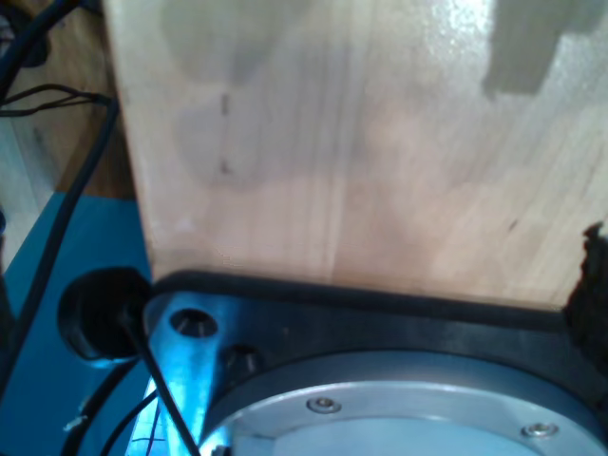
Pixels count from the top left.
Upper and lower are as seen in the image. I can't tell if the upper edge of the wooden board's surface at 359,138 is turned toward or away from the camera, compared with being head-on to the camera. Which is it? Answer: Toward the camera.
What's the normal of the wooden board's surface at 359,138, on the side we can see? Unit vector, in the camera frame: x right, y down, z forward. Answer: x=-0.08, y=0.68, z=-0.73
